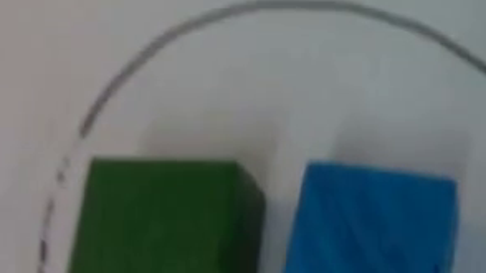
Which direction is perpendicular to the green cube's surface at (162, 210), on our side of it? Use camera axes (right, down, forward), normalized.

[-0.19, -0.27, -0.94]

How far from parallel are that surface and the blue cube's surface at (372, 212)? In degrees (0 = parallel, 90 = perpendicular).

1 degree

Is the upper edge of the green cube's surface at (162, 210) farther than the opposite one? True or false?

True

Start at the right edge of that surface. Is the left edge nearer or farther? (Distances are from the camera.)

Farther

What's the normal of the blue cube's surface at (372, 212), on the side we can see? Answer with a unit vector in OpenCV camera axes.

[-0.18, -0.28, -0.94]

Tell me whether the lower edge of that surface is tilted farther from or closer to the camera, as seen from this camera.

Closer

